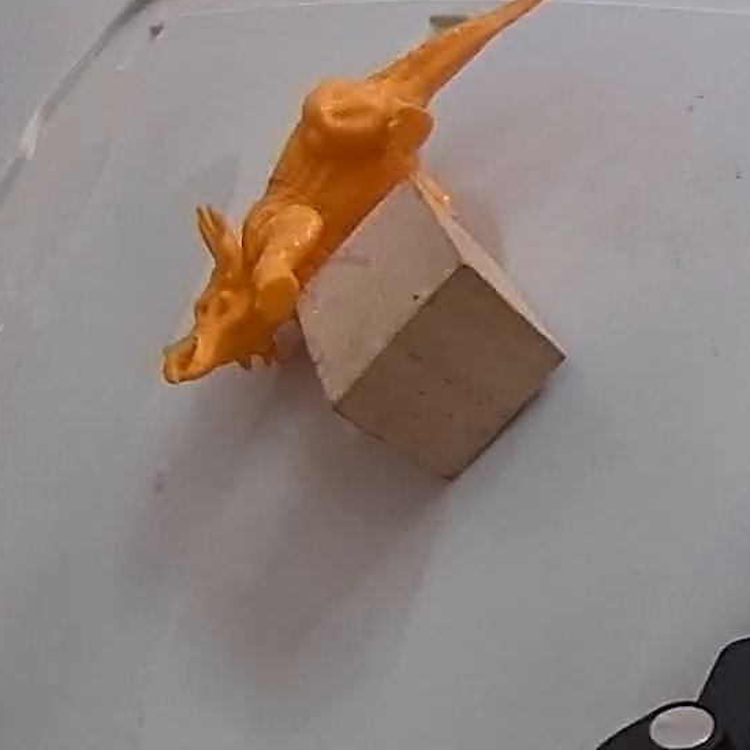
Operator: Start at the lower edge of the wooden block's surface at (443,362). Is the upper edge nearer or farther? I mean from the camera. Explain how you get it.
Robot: Normal (right, down, forward): (0.28, 0.55, -0.79)
Result: Nearer
